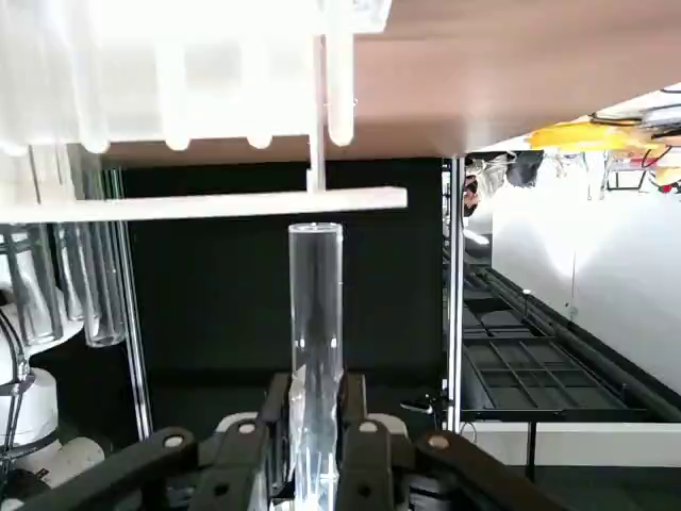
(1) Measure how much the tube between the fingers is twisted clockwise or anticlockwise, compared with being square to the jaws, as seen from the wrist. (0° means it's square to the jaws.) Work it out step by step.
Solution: Ends: upper column 316, row 223; lower column 314, row 510
Axis, lower to upper (right, down, forward): (0.01, -1.00, -0.04)
Fingers: (0.02, -0.11, 0.99)
Result: clockwise by 1°
